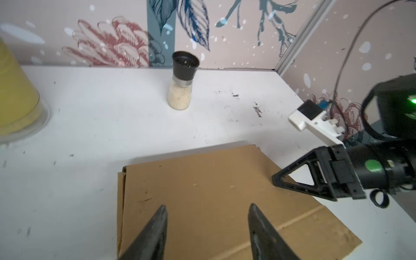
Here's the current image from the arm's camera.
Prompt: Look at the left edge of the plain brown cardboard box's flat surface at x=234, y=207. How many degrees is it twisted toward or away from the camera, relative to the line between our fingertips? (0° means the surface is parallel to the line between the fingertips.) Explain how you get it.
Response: Normal (right, down, forward): (0.12, -0.88, -0.46)
Line between the fingertips: (1.00, 0.00, 0.02)
Result: 7° toward

